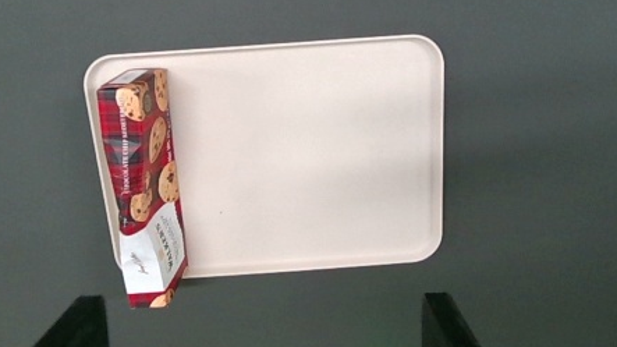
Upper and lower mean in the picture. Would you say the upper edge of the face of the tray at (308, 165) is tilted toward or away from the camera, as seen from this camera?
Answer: toward the camera
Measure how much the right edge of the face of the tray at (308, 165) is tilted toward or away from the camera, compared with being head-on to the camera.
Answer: 2° away from the camera
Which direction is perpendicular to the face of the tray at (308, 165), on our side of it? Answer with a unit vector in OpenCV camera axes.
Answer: x=0.03, y=0.37, z=-0.93
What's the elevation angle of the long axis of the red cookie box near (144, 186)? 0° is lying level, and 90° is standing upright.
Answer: 4°
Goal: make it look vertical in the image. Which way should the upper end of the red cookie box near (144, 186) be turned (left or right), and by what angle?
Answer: turn it 8° right
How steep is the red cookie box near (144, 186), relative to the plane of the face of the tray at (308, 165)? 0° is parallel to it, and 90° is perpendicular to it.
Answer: 3°
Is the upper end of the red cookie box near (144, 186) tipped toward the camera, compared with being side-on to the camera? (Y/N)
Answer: Y
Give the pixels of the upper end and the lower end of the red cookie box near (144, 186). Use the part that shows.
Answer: (126, 70) and (162, 306)
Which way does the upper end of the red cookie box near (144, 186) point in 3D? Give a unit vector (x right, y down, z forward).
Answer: x=-0.03, y=-0.91, z=-0.42
